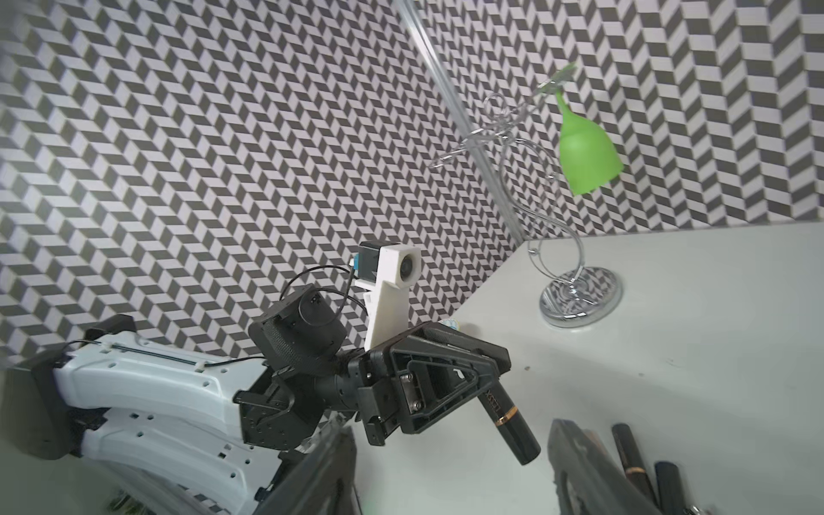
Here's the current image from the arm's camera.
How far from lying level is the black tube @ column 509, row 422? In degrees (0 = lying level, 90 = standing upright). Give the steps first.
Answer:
Ends: upper column 489, row 388; lower column 532, row 460
Axis, lower to upper (right, down, forward): (-0.53, -0.82, 0.24)
Up: (-0.53, -0.82, -0.23)
Result: 63°.
